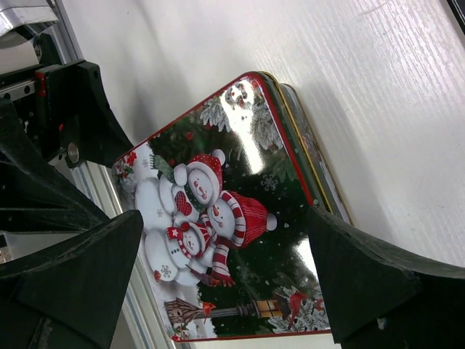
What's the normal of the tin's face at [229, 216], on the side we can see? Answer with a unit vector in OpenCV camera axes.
[-0.53, 0.09, -0.85]
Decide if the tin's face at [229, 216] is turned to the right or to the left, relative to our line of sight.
left
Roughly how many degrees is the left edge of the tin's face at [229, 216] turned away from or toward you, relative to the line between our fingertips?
away by 31 degrees
